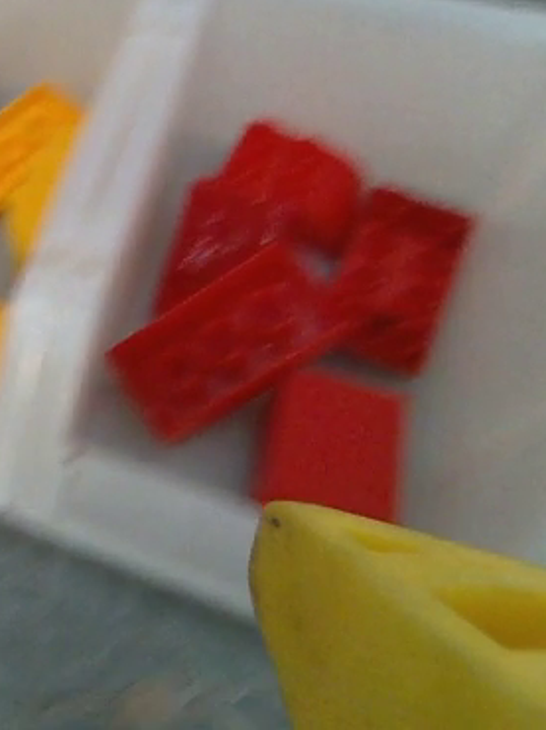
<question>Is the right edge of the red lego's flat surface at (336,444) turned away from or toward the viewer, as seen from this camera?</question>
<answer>Away.</answer>
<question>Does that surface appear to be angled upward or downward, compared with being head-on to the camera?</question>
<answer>Up.</answer>
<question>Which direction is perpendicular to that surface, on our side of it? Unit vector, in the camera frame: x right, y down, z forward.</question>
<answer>[0.20, -0.38, -0.90]</answer>
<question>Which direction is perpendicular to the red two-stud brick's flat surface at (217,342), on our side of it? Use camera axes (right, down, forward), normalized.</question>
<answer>[0.05, -0.18, -0.98]</answer>
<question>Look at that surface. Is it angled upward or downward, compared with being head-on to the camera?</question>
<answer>Up.</answer>
